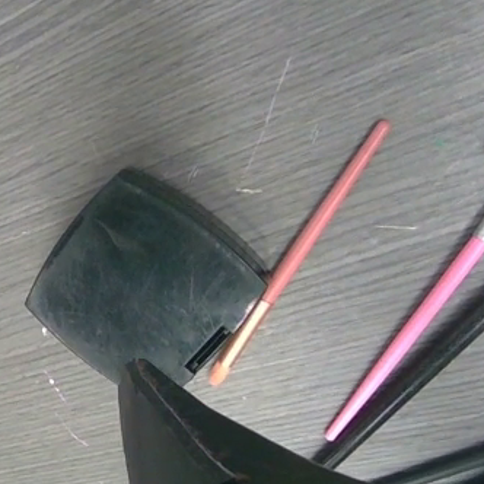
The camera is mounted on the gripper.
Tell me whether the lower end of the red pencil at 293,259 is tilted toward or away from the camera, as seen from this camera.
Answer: Away
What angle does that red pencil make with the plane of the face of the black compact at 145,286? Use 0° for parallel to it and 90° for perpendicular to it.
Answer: 0°
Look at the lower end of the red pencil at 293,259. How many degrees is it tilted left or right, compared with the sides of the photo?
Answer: Left by 34°
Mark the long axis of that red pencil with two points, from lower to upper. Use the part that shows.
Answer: 210,383 and 386,121
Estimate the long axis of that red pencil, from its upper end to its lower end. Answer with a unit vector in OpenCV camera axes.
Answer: (-0.49, 0.84, 0.24)
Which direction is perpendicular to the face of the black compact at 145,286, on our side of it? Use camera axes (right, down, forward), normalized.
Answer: (-0.03, 0.26, -0.97)
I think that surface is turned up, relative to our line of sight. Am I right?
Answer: No
